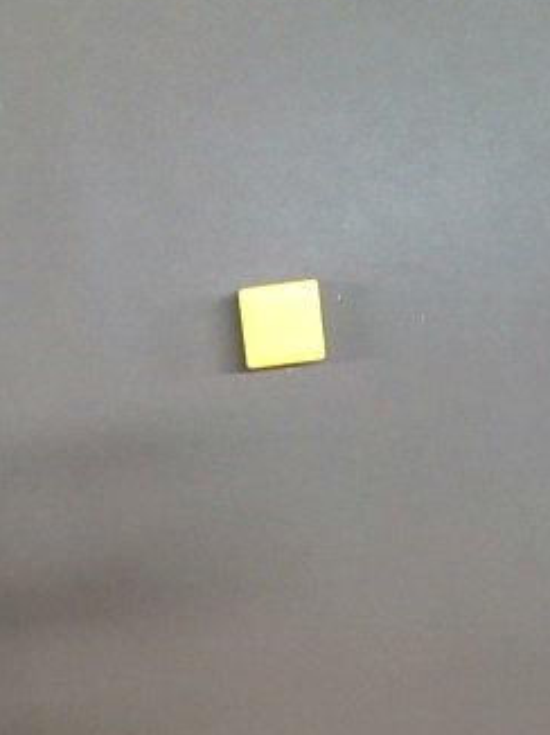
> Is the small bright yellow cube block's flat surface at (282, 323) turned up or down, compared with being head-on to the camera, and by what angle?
3 degrees down
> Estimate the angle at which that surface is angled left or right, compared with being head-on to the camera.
2 degrees left
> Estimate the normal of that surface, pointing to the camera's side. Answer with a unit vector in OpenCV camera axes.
[-0.04, 0.10, -0.99]
